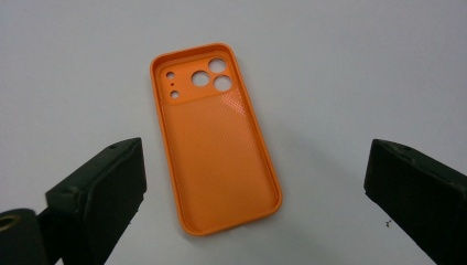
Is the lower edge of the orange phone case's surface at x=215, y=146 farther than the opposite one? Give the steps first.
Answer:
Normal (right, down, forward): [0.01, -0.38, -0.93]
Result: no
